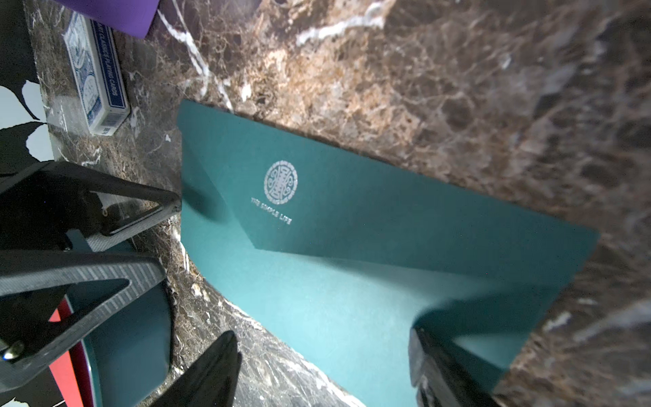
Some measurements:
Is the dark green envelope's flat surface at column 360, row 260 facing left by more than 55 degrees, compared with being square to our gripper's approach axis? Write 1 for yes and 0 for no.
0
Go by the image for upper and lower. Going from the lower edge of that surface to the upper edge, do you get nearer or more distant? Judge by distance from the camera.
nearer
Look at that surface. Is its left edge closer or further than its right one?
further
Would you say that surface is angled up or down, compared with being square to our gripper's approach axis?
up
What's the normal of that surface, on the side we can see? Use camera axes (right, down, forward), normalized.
(-0.53, 0.15, -0.84)
